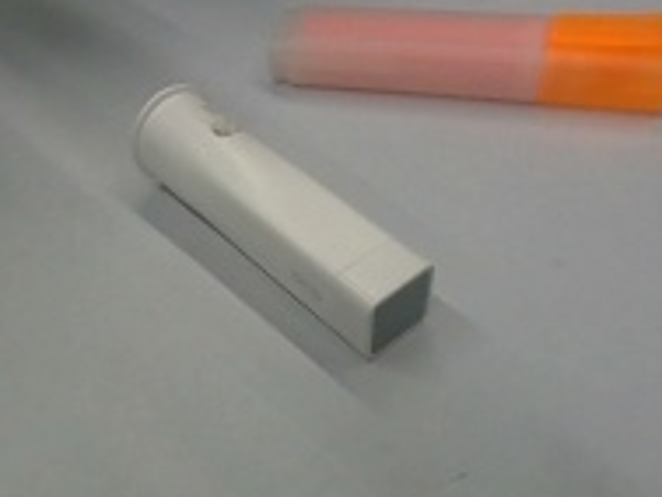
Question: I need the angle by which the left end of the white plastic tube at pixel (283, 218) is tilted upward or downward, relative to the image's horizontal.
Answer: up by 38°

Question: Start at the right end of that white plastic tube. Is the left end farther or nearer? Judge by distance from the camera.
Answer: farther

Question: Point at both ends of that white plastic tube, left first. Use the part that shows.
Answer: (142, 110) and (417, 322)

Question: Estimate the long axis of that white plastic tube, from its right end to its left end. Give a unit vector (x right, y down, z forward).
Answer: x=-0.70, y=-0.53, z=0.49

